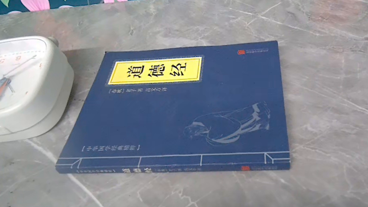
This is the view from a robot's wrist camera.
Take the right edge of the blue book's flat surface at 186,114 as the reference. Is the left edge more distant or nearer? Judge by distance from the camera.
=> More distant.
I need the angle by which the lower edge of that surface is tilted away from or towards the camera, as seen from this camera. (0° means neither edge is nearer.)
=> Towards by 40 degrees.
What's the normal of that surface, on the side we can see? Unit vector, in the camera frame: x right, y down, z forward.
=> x=-0.25, y=-0.65, z=-0.72
